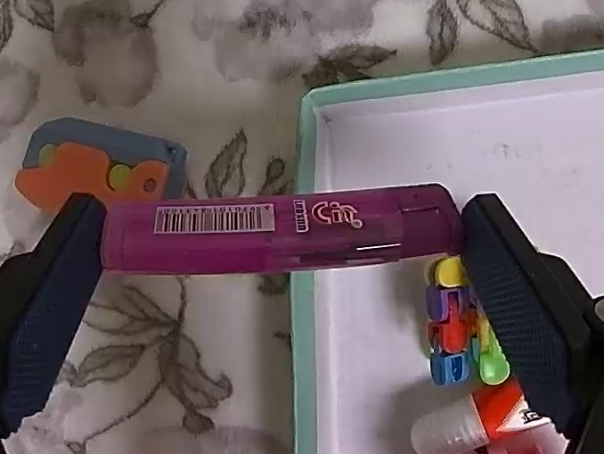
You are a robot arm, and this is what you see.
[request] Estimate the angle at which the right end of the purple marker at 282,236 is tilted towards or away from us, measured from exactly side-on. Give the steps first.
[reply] Ends: right 461,213; left 101,245
Axis, left to right (right, down, forward): x=0.99, y=-0.09, z=0.11
Result: 5° away.
